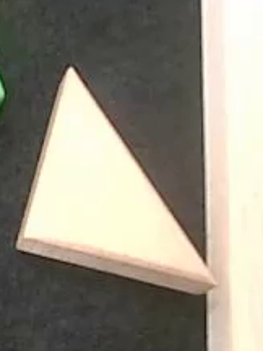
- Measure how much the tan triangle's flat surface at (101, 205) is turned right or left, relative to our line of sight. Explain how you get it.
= Normal (right, down, forward): (0.33, -0.38, -0.86)
Result: 19 deg right.
